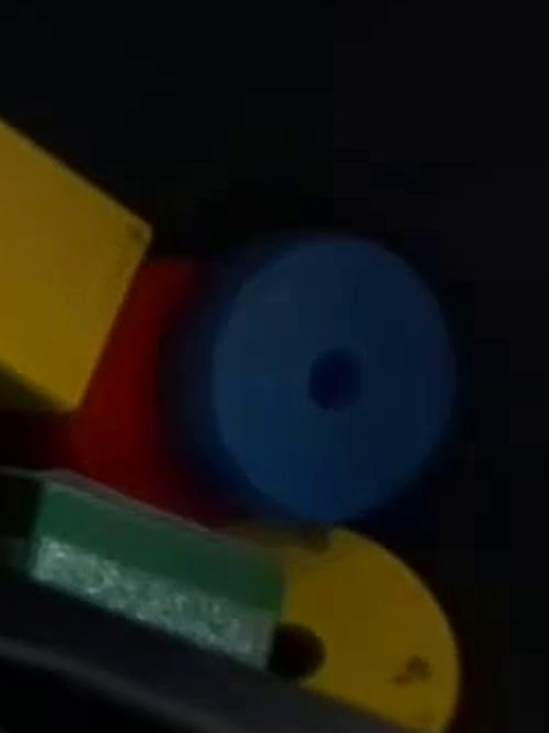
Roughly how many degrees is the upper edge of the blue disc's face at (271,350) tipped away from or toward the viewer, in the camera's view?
4 degrees toward the viewer
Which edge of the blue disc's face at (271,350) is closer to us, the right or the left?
the left edge
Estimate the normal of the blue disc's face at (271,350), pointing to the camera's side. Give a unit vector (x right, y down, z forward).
(0.71, 0.05, -0.71)
